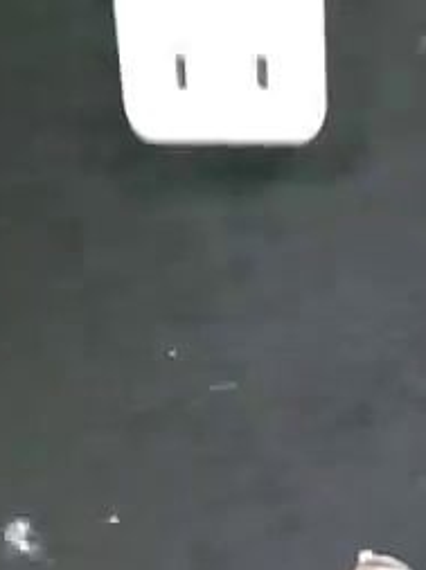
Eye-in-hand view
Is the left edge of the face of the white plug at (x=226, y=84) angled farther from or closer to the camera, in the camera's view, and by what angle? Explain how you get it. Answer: Normal (right, down, forward): (-0.13, 0.21, -0.97)
Result: farther by 7 degrees
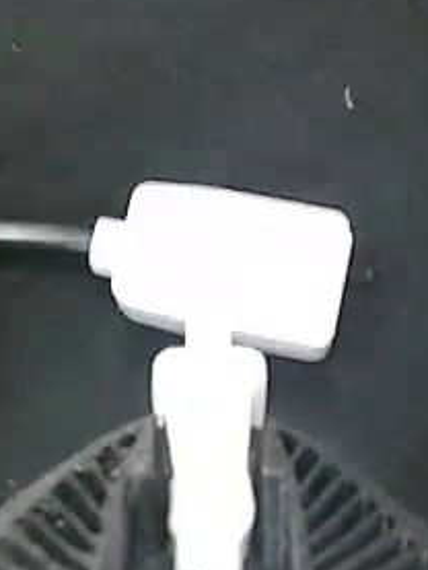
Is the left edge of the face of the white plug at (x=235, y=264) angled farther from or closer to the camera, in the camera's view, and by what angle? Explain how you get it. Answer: Normal (right, down, forward): (-0.10, -0.13, -0.99)
Result: farther by 5 degrees
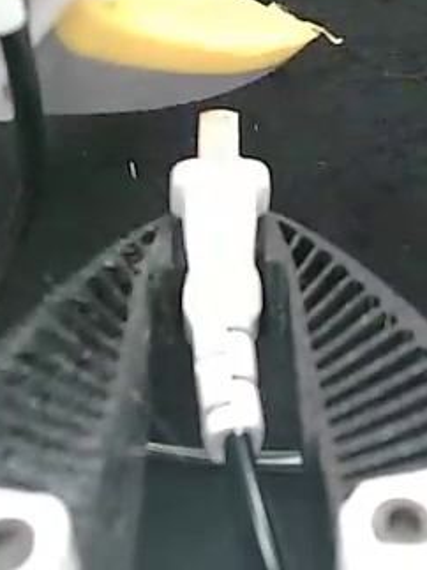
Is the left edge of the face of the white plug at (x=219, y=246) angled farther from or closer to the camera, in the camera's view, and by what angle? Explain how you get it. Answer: Normal (right, down, forward): (0.07, -0.38, -0.92)
Result: closer by 5 degrees
